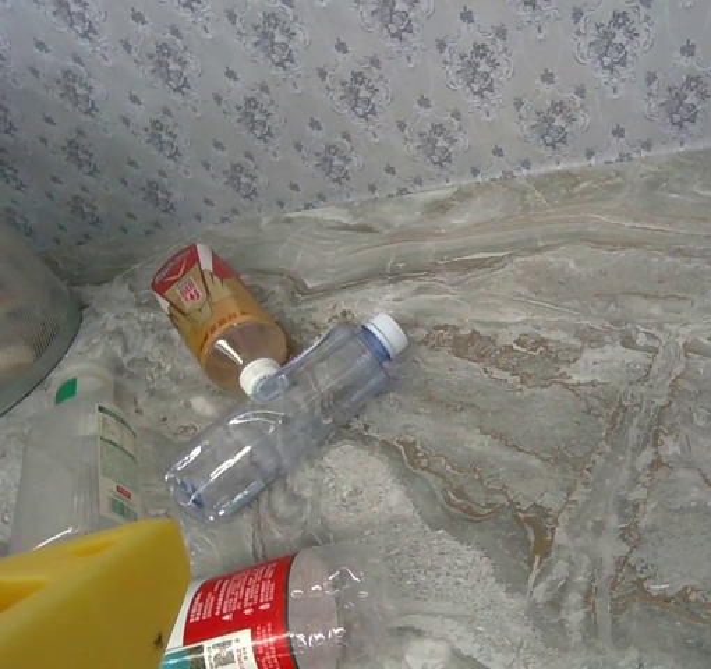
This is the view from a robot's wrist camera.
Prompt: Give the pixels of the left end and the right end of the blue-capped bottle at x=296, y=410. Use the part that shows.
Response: x=180, y=507 and x=398, y=326

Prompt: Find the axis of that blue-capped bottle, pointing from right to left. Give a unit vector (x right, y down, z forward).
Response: x=-0.76, y=0.63, z=-0.14

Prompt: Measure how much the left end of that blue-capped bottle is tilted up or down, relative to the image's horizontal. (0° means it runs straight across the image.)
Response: down by 40°

